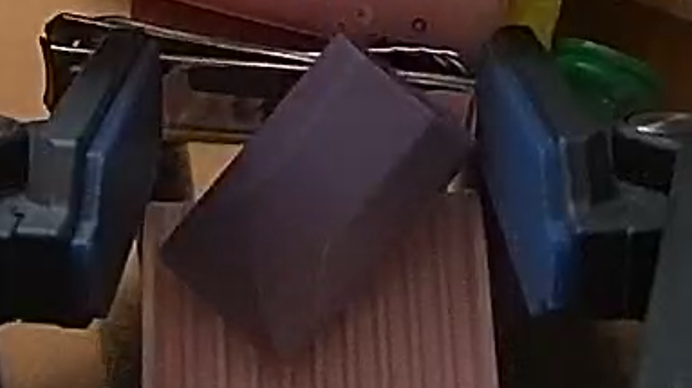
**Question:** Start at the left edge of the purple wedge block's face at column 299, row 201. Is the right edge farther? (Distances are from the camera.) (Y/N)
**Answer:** N

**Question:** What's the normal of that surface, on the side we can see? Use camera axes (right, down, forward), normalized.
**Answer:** [-0.20, 0.03, -0.98]

